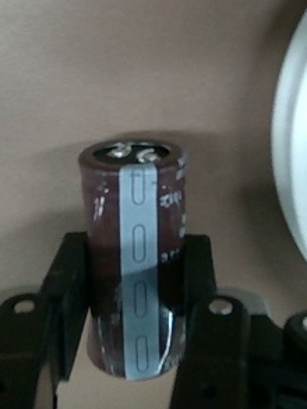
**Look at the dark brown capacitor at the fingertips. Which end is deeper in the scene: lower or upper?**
Lower

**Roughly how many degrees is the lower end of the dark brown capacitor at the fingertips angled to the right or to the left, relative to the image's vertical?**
Right by 1°

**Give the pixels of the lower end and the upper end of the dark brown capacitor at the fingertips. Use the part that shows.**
<137, 379> and <133, 139>

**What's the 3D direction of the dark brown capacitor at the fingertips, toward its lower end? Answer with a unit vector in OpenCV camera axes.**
x=0.01, y=0.94, z=0.35

